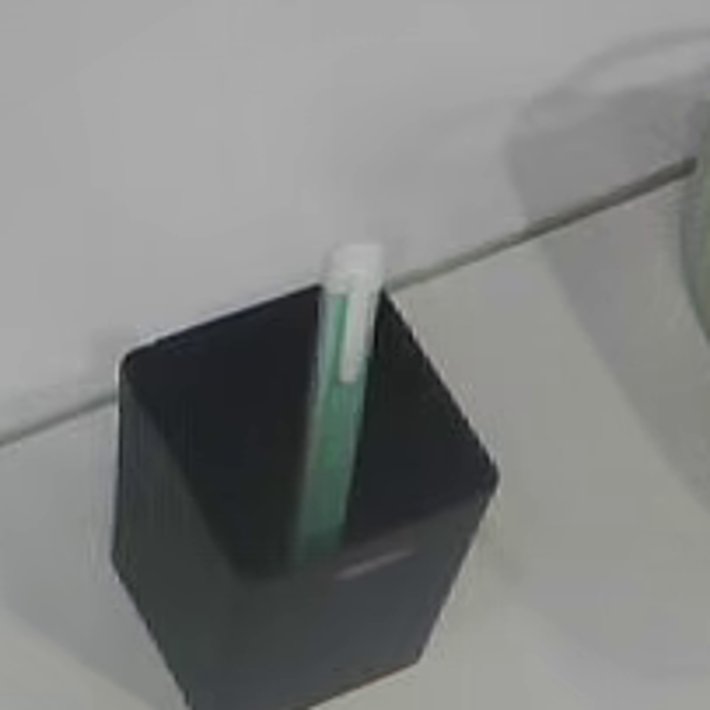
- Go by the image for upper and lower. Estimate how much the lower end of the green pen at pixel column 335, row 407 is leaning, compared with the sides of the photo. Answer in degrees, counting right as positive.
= -7
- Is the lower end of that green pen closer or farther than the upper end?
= closer
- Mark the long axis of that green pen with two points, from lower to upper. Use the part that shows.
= column 315, row 563 and column 357, row 243
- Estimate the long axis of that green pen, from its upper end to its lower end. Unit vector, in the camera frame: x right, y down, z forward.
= (-0.10, 0.83, -0.55)
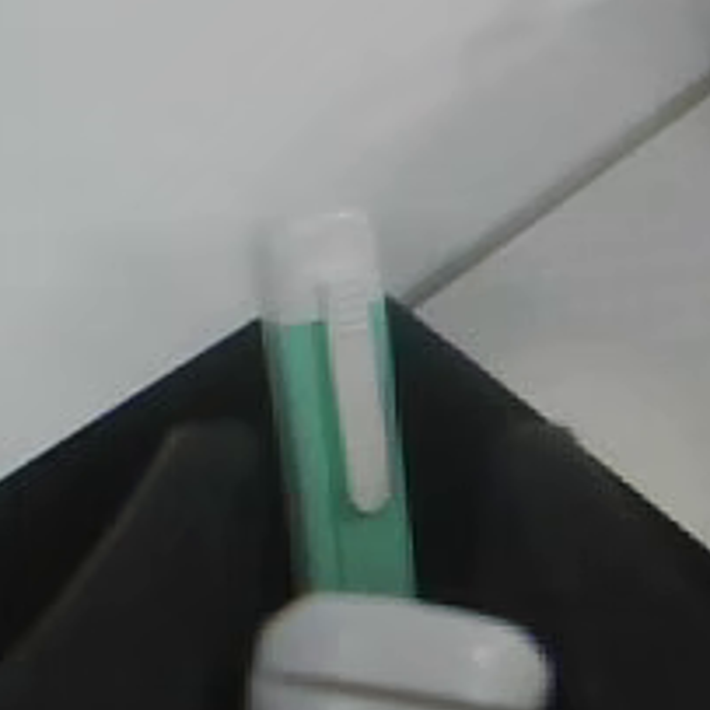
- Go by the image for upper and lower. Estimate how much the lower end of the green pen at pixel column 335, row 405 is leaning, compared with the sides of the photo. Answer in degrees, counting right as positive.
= 8
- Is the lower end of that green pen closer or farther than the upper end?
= farther
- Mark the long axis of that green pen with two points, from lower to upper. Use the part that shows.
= column 363, row 603 and column 309, row 216
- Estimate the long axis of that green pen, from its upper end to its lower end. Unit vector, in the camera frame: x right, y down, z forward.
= (0.13, 0.96, 0.24)
